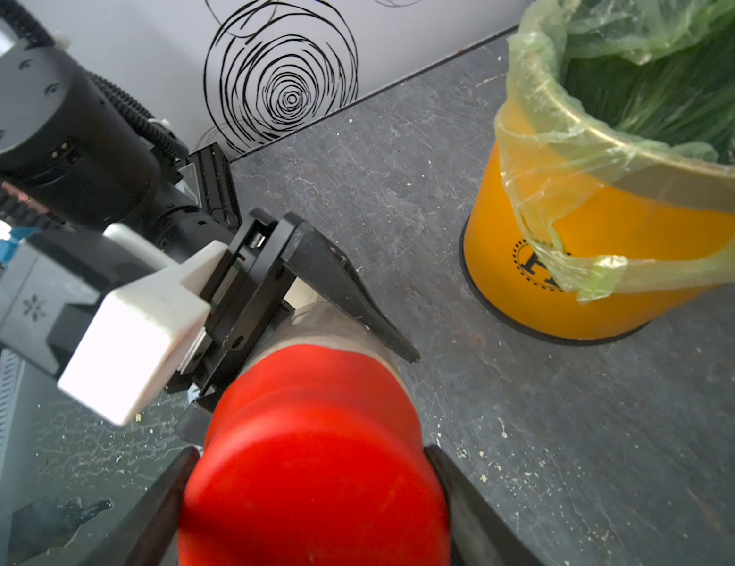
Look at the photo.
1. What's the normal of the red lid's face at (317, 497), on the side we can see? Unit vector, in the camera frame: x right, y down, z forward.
x=0.17, y=0.08, z=-0.98
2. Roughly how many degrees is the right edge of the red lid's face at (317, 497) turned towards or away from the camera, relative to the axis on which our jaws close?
0 degrees
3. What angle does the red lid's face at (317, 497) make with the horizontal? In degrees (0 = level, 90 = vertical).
33 degrees
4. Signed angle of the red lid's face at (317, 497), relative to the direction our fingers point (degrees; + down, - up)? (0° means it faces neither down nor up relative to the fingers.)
-22
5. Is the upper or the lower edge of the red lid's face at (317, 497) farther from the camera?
Lower
